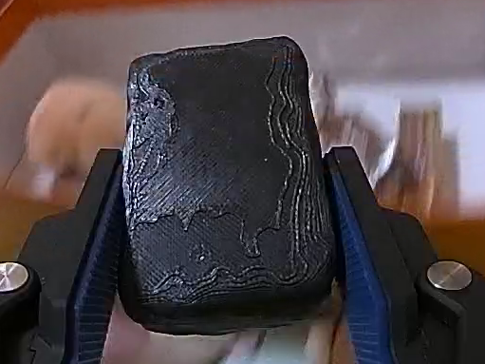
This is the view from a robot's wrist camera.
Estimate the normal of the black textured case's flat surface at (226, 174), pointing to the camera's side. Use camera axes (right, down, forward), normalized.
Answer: (-0.10, -0.44, -0.89)
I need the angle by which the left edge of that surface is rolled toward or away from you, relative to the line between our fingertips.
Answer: 7 degrees away
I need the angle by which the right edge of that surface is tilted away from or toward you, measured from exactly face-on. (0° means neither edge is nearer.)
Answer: 8 degrees toward
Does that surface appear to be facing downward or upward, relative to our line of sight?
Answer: Up
